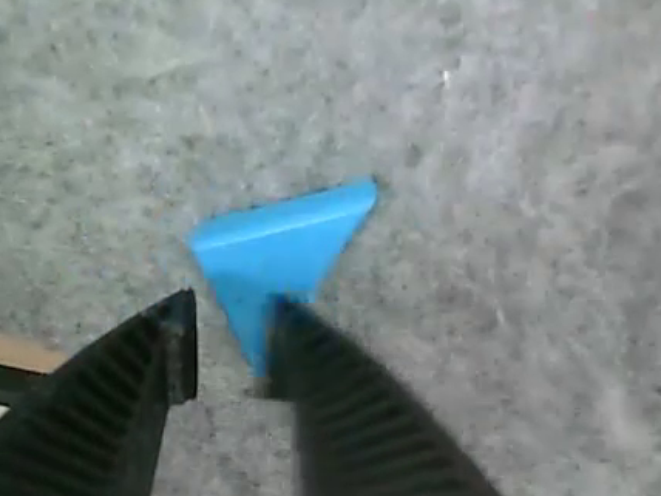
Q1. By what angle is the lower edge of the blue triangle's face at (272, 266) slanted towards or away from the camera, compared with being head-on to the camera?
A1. 40° away.

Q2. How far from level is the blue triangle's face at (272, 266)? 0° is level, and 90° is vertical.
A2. 6°.

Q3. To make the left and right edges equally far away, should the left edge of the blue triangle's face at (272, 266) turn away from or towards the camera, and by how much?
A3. Turn it 3° away from the camera.

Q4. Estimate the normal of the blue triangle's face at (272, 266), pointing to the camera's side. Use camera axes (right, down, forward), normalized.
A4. [0.11, 0.63, -0.77]

